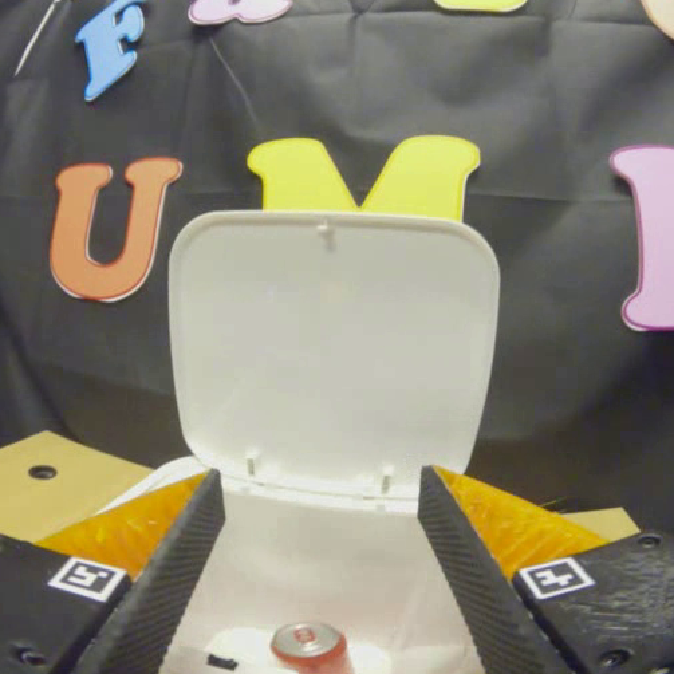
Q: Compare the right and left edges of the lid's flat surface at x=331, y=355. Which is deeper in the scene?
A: Left.
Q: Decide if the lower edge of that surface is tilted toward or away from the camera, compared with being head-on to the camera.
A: Away.
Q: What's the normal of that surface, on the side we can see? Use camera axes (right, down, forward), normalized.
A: x=-0.16, y=0.24, z=-0.96
